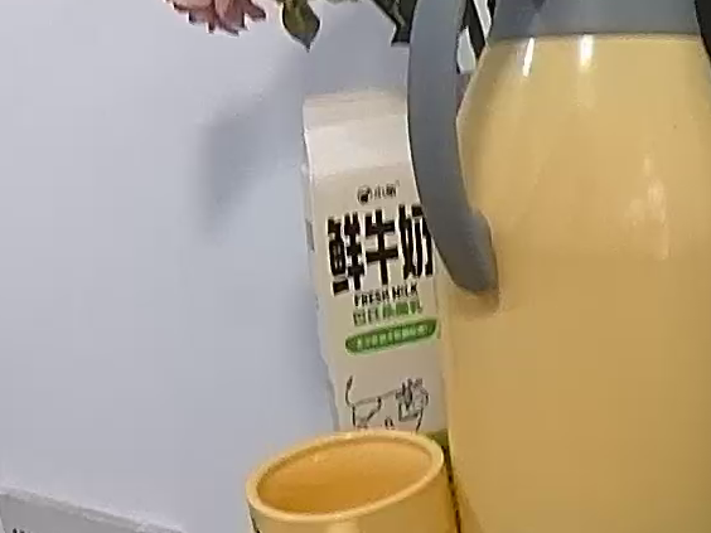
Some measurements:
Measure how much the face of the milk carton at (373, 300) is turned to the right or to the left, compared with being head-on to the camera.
7° to the right
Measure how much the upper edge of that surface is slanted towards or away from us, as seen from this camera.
9° towards us
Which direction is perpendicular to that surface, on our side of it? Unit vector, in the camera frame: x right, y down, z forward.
x=0.10, y=0.13, z=-0.99
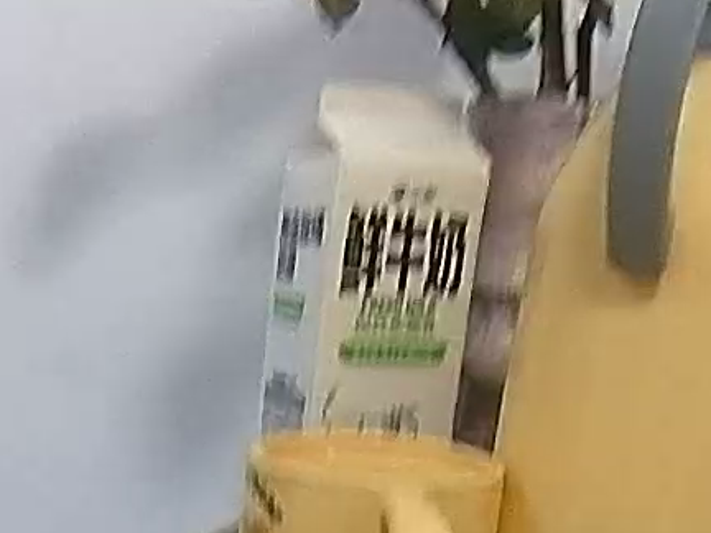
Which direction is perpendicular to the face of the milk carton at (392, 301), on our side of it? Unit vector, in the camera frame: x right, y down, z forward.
x=0.36, y=0.03, z=-0.93
